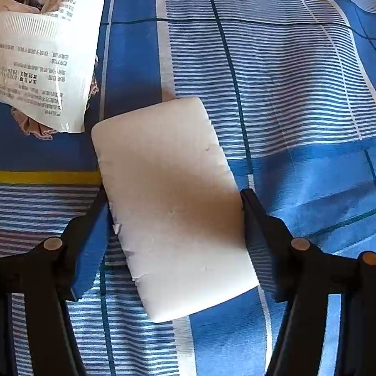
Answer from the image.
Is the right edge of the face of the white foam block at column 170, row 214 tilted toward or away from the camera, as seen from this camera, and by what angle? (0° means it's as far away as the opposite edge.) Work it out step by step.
Normal (right, down, forward): [0.07, -0.15, -0.99]
Result: 0 degrees
